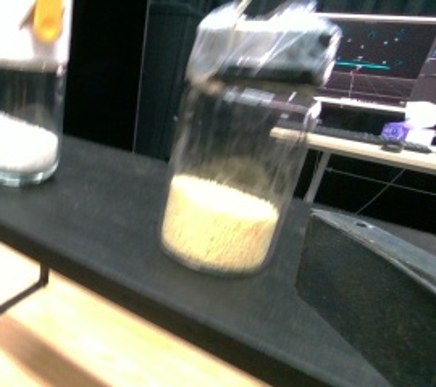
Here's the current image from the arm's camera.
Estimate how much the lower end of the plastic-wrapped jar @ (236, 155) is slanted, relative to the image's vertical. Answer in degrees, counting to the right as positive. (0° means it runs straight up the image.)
-14

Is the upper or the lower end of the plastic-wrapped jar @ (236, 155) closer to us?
the upper end

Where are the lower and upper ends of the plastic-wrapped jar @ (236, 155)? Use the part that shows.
(207, 272) and (268, 22)

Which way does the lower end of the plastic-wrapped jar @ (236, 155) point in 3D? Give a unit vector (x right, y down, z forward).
x=-0.21, y=0.93, z=0.30

